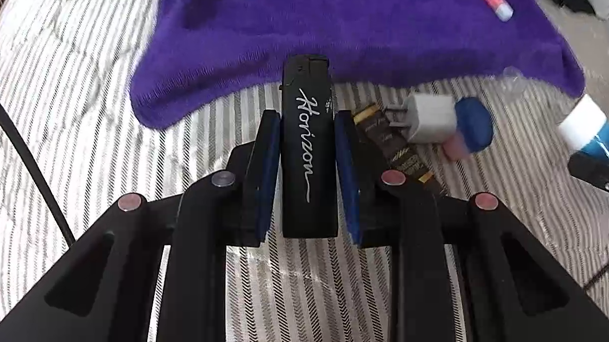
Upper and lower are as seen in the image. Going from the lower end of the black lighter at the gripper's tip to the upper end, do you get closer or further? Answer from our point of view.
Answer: further
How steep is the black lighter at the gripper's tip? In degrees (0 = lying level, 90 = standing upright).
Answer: 10°
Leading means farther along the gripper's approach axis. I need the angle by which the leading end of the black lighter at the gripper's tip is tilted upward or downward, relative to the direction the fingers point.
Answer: 44° upward
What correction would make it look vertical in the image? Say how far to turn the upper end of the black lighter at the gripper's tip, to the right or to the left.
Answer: turn it 2° to the right
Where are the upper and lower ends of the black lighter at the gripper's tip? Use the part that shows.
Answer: x=305, y=54 and x=311, y=239
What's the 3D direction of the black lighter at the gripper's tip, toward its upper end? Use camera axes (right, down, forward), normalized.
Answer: x=-0.03, y=-0.99, z=0.11
